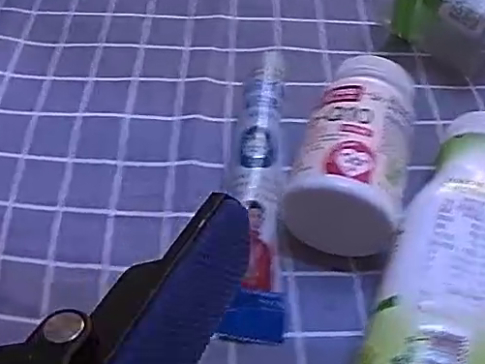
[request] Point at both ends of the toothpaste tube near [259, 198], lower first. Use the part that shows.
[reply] [267, 344] and [261, 50]
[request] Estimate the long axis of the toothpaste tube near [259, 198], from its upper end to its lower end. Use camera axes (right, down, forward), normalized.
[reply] x=-0.02, y=0.92, z=-0.39
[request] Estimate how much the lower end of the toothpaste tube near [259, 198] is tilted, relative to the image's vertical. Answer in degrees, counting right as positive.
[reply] 1
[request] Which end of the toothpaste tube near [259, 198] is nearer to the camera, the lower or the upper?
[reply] the lower end
